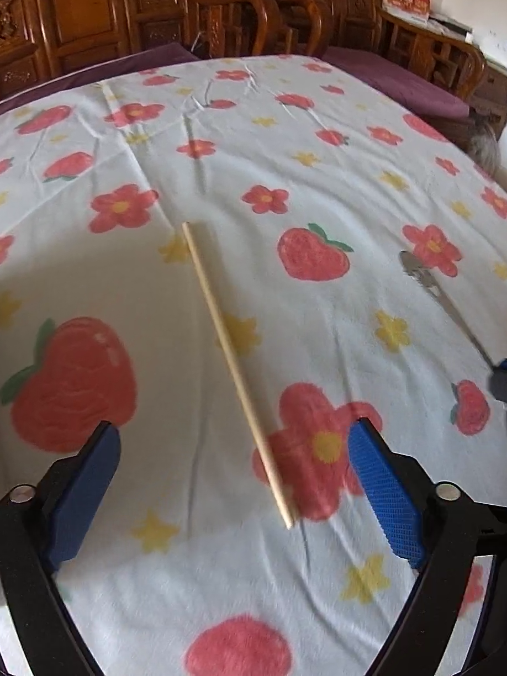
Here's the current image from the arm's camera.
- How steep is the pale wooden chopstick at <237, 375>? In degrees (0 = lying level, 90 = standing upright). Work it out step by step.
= Ends: lower <291, 527>; upper <184, 222>
Axis, upper to lower (right, down, forward): x=0.33, y=0.85, z=-0.41
Up: x=0.09, y=-0.47, z=-0.88
Result: 0 degrees
